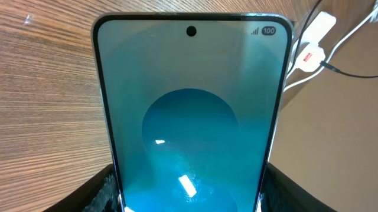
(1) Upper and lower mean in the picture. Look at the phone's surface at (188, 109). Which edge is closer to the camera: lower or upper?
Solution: the upper edge
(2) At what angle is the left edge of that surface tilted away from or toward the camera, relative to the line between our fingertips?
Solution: 1 degree away from the camera
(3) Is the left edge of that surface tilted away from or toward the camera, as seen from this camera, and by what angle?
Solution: 1 degree away from the camera
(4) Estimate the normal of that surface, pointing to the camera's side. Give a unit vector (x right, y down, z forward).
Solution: (-0.02, 0.39, -0.92)
